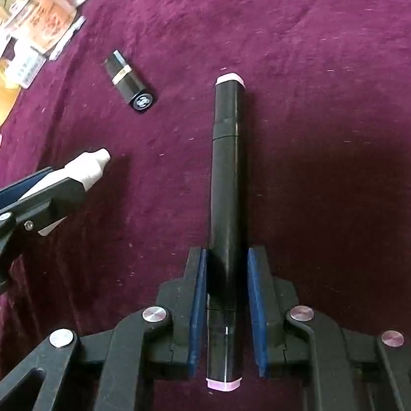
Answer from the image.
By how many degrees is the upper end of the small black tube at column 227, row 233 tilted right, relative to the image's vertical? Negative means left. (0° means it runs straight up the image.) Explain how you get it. Ends: upper column 230, row 74; lower column 222, row 390
Result: 1
